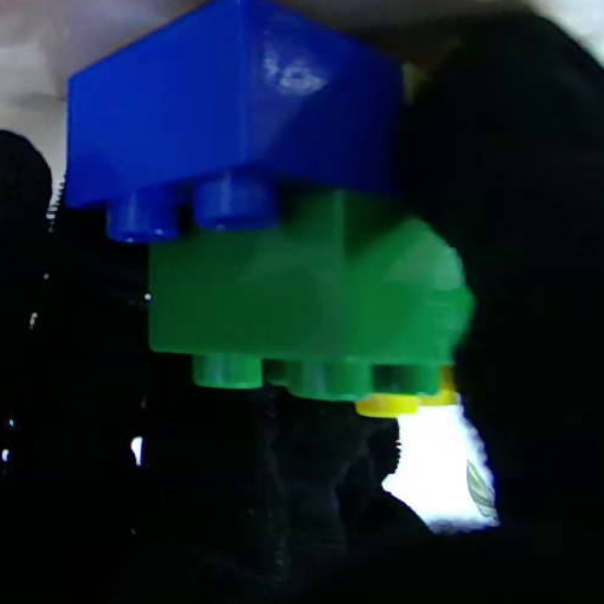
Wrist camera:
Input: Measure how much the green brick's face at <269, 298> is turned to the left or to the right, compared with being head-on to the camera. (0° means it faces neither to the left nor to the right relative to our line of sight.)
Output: to the left by 30 degrees
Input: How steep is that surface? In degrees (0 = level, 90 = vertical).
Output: 83 degrees
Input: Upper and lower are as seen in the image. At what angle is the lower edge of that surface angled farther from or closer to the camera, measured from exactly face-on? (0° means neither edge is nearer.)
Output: farther from the camera by 3 degrees
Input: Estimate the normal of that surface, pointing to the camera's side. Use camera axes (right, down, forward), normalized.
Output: [-0.45, 0.05, -0.89]
